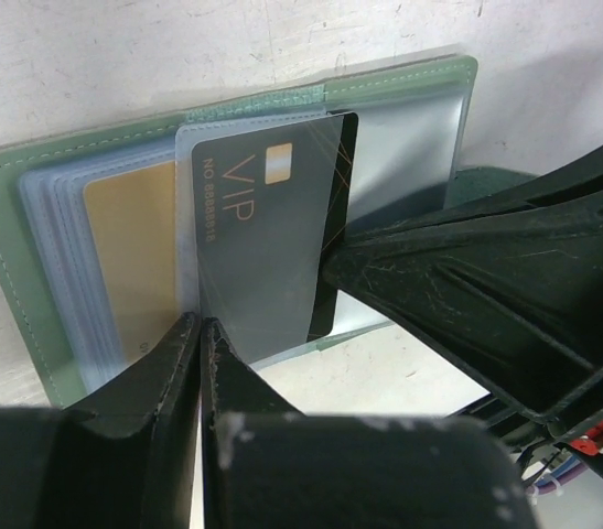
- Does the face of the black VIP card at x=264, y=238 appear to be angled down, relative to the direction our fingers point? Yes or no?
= No.
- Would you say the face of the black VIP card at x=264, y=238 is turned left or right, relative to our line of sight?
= Right.
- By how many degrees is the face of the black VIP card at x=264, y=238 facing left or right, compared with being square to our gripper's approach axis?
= 26° right.
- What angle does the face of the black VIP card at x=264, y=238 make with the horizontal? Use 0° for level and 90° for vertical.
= 1°.
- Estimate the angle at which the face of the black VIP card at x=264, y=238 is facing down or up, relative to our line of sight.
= 28° down.
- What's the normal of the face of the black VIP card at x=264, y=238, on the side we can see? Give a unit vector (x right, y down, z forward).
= [0.53, 0.46, -0.71]
